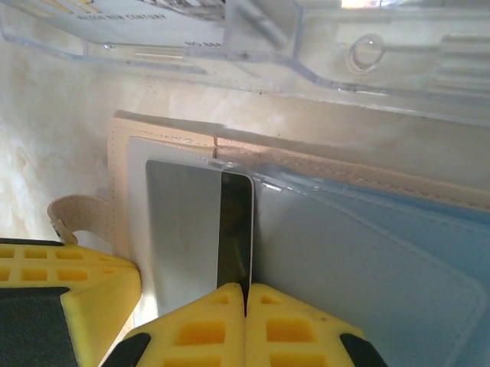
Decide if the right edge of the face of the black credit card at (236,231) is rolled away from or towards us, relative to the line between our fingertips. towards
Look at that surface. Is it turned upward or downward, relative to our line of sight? down
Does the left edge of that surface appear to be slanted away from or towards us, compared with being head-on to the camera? away
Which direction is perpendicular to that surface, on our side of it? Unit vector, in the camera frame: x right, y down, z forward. x=-0.59, y=0.14, z=-0.79
